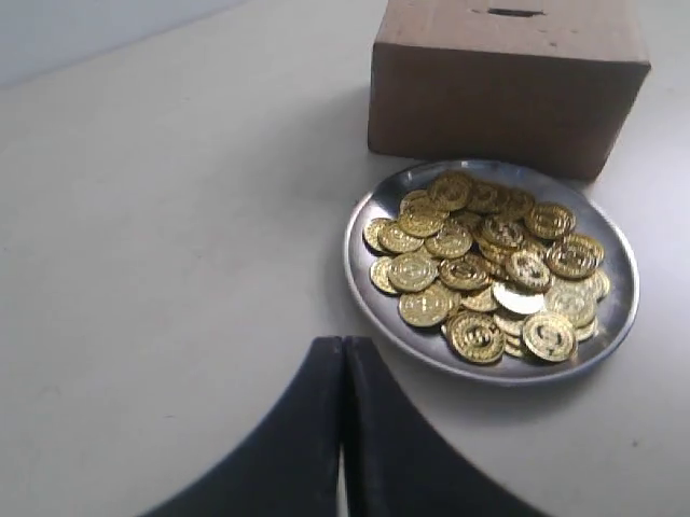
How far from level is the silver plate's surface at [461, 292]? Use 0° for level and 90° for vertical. 1 degree
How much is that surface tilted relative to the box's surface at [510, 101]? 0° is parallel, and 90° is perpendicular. 89 degrees
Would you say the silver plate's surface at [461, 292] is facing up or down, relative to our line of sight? up
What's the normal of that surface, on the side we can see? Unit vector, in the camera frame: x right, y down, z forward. x=-0.01, y=-0.63, z=-0.78
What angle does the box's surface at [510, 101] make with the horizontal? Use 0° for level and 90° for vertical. 90 degrees
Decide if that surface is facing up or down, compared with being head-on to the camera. down
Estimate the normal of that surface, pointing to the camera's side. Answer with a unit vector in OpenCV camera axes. x=-0.23, y=0.74, z=-0.63
